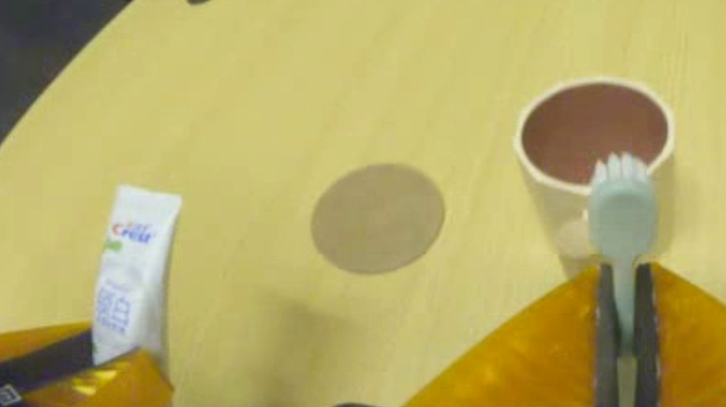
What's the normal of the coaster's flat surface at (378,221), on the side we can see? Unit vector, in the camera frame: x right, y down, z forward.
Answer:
[-0.36, -0.51, -0.78]
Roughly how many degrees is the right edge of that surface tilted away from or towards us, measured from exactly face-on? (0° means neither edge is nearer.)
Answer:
24 degrees towards us
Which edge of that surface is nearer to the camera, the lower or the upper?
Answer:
the lower edge
